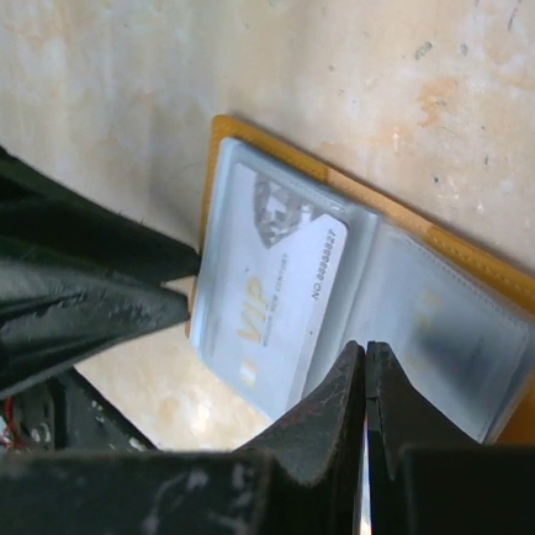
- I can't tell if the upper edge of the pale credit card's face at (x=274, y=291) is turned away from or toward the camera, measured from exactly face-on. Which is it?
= toward
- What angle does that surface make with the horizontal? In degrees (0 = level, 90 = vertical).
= 2°
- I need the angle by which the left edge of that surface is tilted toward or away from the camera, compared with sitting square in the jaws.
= 38° away
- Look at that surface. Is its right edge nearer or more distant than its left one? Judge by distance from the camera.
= nearer
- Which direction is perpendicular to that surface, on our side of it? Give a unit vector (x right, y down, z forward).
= [-0.77, 0.15, -0.63]
